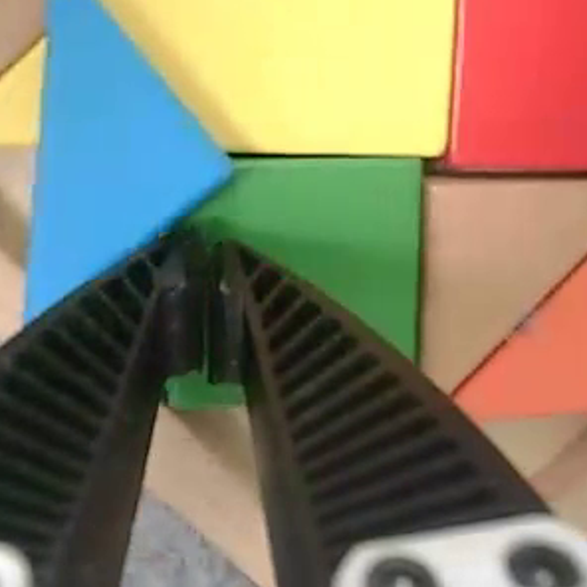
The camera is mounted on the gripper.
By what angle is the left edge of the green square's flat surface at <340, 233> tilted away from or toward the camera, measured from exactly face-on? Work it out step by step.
Normal (right, down, forward): x=0.03, y=0.33, z=-0.94
Result: 5 deg toward.
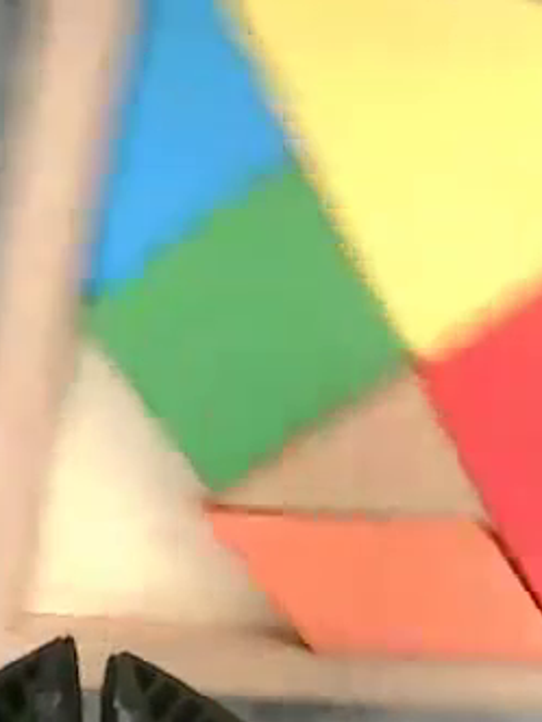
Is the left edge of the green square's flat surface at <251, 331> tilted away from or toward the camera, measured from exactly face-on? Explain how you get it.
Normal (right, down, forward): x=0.32, y=0.25, z=-0.91
Result: Toward.
